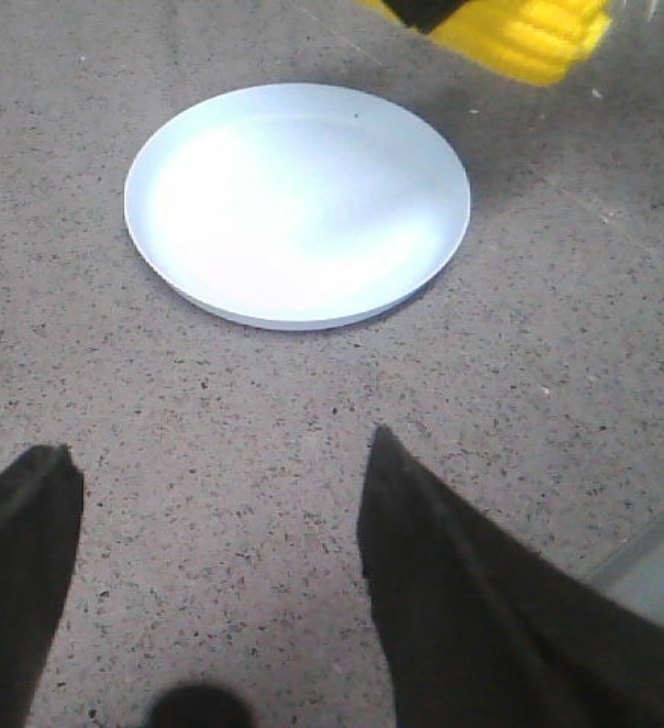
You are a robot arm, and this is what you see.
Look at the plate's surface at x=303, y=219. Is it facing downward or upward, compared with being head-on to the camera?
Up
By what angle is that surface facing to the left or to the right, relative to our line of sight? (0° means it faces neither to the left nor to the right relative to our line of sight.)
4 degrees right
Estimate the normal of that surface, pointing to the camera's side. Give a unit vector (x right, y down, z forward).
[0.08, -0.57, -0.82]
